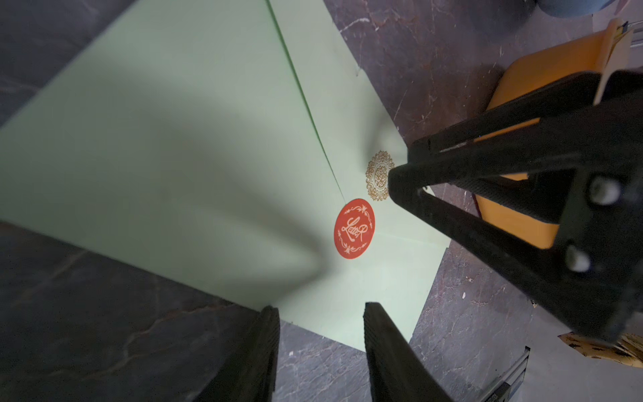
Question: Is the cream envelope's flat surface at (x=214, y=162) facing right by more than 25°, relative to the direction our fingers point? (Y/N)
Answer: Y

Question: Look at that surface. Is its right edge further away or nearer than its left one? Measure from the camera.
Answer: further away

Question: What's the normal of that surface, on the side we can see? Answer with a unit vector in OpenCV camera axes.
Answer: x=0.60, y=0.17, z=-0.78

